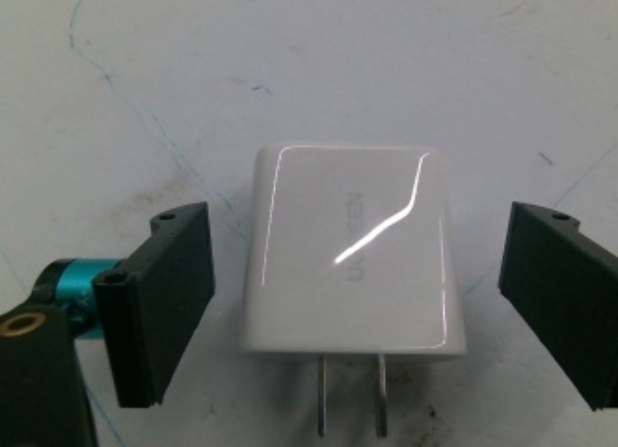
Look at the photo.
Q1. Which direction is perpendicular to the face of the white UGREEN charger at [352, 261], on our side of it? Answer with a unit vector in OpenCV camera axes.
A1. x=-0.01, y=-0.36, z=-0.93

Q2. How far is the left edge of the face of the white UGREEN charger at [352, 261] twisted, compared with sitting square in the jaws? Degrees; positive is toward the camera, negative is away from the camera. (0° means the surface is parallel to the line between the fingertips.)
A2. 1

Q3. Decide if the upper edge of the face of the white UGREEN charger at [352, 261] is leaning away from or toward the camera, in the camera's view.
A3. Away

